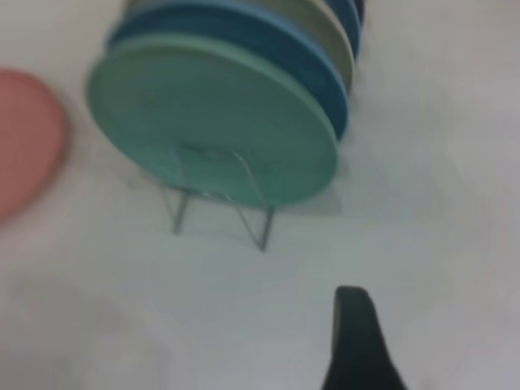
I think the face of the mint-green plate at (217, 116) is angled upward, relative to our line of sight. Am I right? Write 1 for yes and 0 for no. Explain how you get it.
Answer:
Normal (right, down, forward): (-0.26, 0.86, -0.44)
Result: 0
